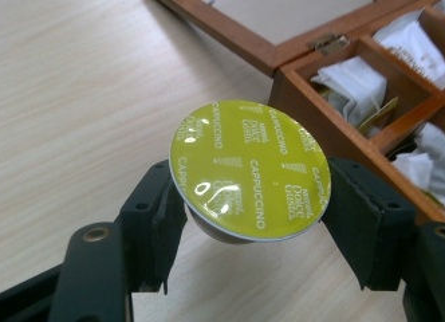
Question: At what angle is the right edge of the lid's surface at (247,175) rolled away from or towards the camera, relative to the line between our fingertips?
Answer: 6 degrees away from the camera

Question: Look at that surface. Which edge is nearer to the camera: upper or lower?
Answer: the lower edge

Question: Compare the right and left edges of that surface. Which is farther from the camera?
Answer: the right edge

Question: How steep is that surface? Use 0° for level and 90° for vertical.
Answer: 5 degrees

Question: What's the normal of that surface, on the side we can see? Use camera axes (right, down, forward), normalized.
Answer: (0.10, -0.55, -0.83)

